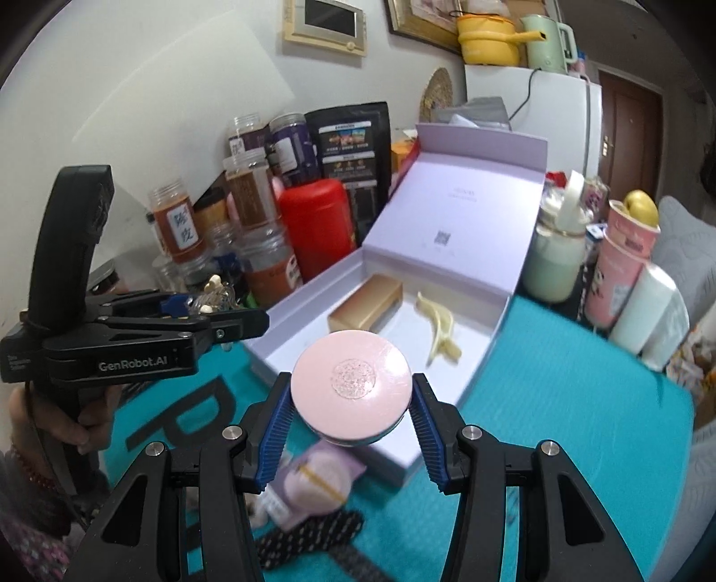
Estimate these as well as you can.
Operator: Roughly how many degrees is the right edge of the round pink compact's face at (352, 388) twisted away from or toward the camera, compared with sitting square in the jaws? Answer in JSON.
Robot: {"direction": "toward", "degrees": 2}
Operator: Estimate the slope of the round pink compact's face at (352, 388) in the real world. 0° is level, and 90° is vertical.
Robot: 14°.
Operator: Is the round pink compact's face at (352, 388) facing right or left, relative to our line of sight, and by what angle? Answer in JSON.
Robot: {"direction": "left", "degrees": 2}
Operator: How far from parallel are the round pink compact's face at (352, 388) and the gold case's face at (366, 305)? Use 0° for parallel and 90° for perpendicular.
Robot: 14°.
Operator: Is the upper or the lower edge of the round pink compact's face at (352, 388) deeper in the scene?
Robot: The upper edge.
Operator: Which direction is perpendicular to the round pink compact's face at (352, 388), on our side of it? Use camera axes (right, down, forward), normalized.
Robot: [-0.02, -0.63, -0.78]
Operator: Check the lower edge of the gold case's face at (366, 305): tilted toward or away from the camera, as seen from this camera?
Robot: Toward.
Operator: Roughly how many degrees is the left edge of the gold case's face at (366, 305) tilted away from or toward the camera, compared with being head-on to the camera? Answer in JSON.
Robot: {"direction": "away", "degrees": 8}
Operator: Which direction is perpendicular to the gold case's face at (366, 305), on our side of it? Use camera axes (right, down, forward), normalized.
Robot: [-0.11, -0.79, -0.61]
